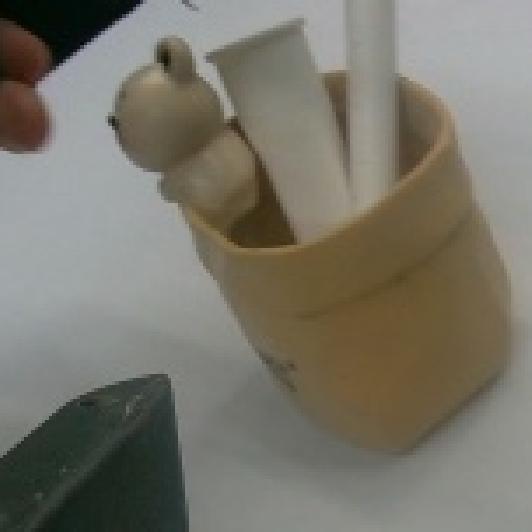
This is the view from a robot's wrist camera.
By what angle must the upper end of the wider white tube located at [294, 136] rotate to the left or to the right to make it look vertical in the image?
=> turn it right by 21 degrees
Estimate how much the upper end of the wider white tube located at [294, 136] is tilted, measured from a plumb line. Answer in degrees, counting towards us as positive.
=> -26
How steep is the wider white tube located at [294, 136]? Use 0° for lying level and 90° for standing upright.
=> 64 degrees
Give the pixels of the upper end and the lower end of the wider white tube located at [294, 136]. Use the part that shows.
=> [254, 34] and [330, 230]
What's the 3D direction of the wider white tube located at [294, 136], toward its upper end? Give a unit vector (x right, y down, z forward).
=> [-0.38, -0.91, -0.14]
